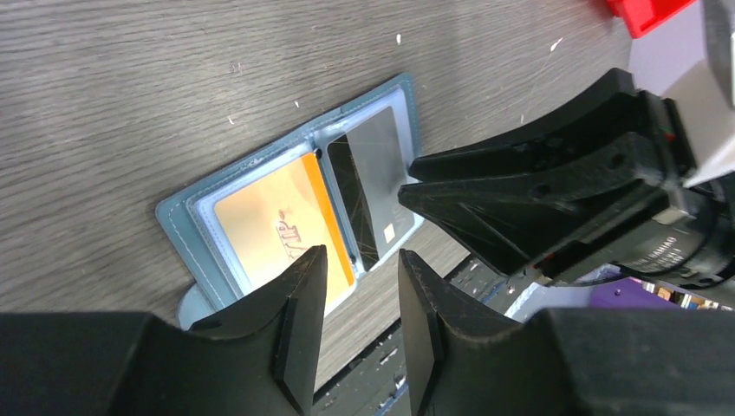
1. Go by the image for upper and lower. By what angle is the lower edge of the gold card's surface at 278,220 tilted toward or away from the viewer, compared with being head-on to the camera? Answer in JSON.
{"direction": "away", "degrees": 16}
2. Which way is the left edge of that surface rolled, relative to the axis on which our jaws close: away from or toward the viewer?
Toward
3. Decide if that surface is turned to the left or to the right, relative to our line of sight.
Right
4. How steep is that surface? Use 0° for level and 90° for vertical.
1 degree
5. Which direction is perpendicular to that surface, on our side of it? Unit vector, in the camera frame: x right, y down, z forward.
[0.68, 0.21, -0.70]
